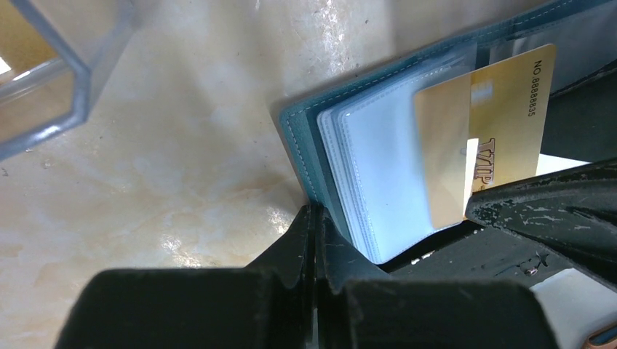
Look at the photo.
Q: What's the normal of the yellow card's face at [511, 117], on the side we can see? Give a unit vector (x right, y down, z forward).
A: [0.08, 0.57, -0.82]
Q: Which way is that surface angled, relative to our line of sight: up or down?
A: down
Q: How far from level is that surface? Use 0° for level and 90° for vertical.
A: 13 deg
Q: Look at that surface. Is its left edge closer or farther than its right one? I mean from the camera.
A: closer
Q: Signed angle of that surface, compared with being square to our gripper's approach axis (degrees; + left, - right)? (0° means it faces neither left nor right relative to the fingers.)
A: -5
